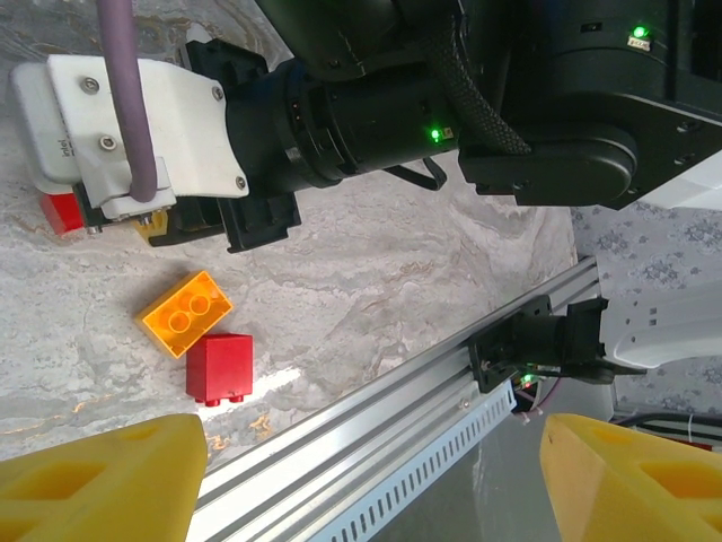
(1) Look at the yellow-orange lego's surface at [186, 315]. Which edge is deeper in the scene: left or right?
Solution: right
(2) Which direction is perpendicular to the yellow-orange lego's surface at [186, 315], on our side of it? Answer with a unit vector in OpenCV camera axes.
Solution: [0.63, -0.07, -0.78]
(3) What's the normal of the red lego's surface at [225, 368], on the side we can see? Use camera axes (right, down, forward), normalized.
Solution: [0.66, -0.05, -0.75]
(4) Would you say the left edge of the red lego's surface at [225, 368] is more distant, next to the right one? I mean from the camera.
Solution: no
